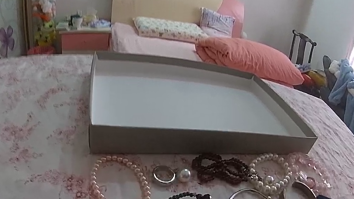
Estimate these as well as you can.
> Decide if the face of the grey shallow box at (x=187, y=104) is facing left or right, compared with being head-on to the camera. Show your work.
Normal (right, down, forward): x=0.24, y=-0.85, z=-0.48
Result: right
